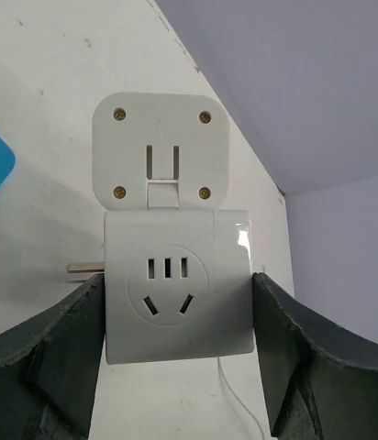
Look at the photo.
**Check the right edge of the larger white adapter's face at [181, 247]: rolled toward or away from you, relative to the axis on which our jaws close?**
away from me

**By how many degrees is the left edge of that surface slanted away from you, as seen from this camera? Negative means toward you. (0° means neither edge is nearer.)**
-7

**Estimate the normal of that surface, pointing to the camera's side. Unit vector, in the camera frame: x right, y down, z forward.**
x=0.14, y=-0.11, z=-0.98

